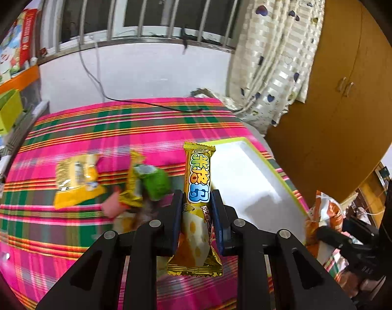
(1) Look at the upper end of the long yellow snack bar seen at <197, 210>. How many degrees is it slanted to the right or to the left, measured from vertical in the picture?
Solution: right by 1 degree
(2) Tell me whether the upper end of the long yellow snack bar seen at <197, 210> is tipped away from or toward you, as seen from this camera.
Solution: away
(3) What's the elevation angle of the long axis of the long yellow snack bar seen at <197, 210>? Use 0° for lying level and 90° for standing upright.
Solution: 6 degrees
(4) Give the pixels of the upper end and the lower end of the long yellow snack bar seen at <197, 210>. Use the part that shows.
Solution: <198, 142> and <195, 276>
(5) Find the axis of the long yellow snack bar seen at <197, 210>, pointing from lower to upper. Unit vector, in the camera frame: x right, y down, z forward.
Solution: [0.02, -0.77, 0.64]
